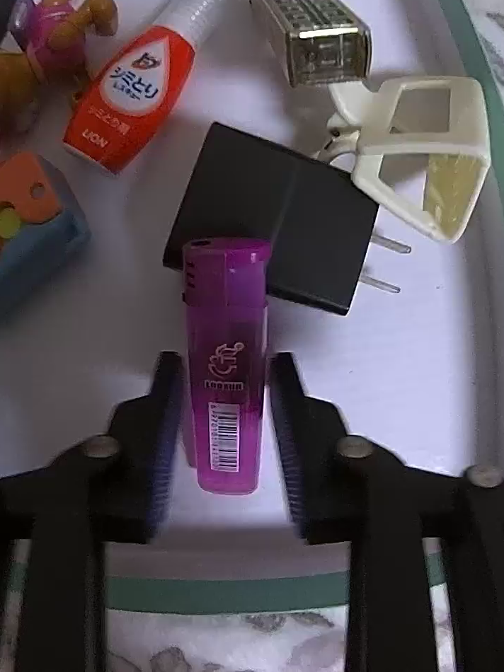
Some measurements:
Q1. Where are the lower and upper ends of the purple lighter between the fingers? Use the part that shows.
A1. 223,495 and 229,237

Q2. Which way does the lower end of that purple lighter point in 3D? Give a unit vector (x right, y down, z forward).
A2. [-0.04, 0.89, 0.45]

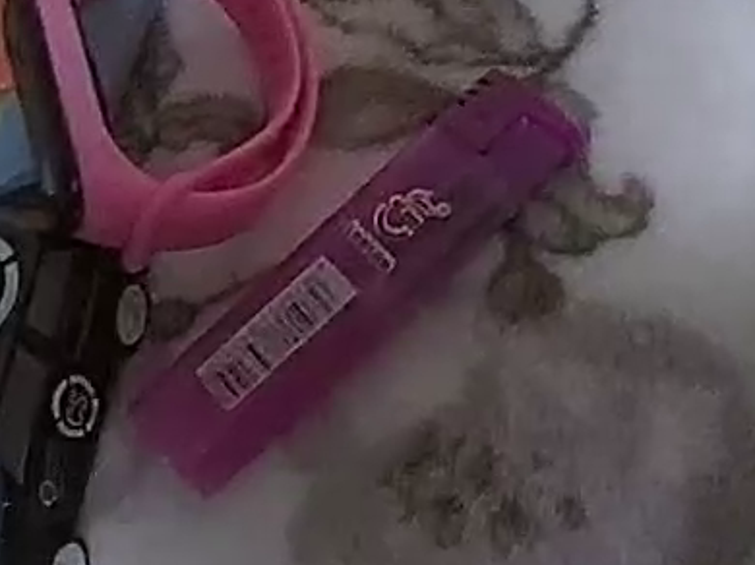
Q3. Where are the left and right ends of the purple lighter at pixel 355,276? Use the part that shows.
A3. 162,459 and 548,90

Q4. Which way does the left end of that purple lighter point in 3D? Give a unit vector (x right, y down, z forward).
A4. [-0.71, 0.69, -0.11]

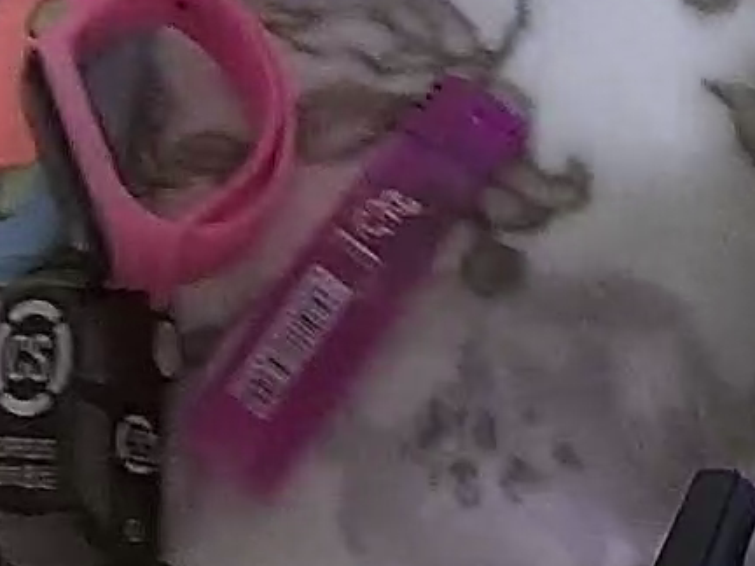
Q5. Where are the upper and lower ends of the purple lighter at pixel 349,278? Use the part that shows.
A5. 490,90 and 222,473

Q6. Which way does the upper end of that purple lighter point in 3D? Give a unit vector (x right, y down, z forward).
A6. [0.59, -0.80, 0.09]

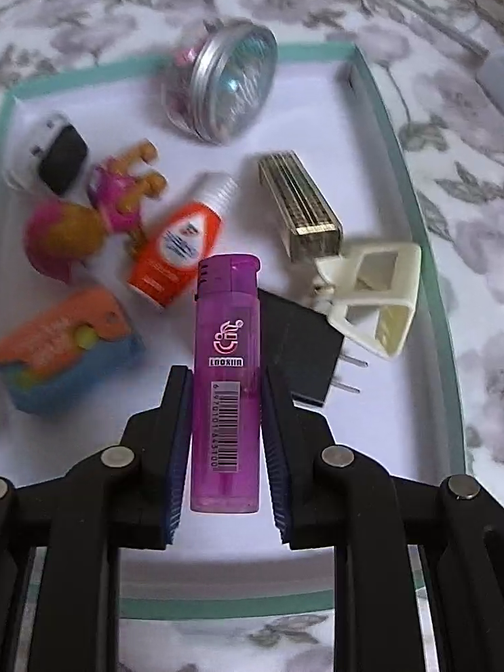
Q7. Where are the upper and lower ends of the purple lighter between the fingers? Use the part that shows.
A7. 224,254 and 224,513

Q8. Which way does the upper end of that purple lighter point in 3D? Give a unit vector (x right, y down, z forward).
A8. [-0.02, -0.97, 0.23]

